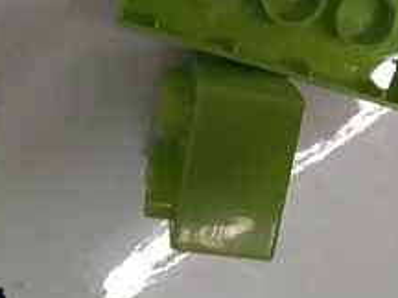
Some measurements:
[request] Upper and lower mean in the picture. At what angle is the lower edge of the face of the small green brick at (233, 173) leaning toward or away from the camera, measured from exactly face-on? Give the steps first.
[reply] Normal (right, down, forward): (0.07, 0.31, -0.95)
Result: 20 degrees away
